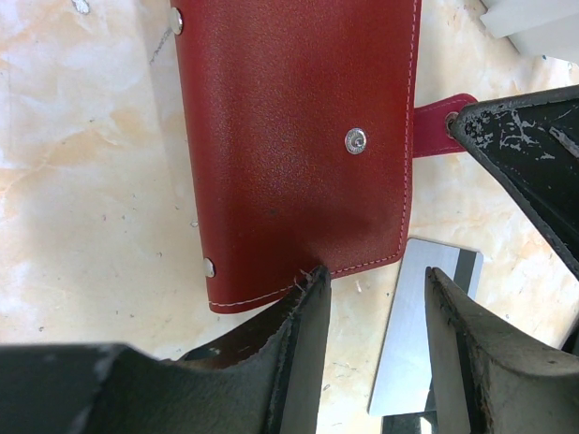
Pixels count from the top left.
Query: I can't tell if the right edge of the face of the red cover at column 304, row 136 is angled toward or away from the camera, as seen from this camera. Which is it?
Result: away
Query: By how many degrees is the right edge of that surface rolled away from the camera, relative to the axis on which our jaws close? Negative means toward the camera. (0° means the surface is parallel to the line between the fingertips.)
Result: 33
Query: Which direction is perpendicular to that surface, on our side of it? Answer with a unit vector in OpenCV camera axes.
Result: (0.36, 0.25, -0.90)
